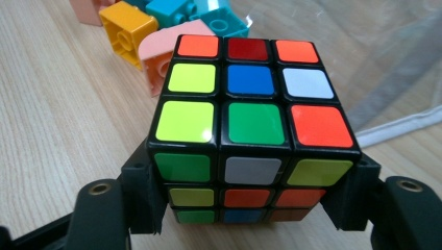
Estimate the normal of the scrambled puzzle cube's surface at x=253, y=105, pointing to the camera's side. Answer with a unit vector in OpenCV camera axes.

[0.03, -0.61, -0.79]

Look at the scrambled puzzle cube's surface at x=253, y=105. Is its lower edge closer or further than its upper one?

closer

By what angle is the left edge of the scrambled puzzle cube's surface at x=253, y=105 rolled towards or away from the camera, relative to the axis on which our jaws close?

towards the camera by 1°

